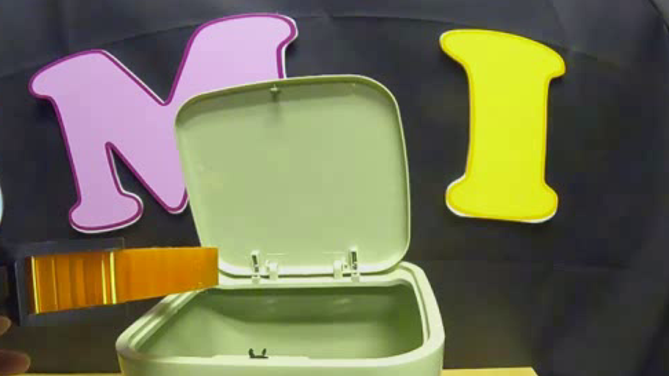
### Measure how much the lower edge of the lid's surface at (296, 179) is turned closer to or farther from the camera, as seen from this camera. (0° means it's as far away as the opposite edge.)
Farther from the camera by 7 deg

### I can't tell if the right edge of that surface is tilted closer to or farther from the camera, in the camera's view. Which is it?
Closer to the camera

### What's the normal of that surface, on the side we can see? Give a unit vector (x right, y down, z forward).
(-0.10, 0.13, -0.99)

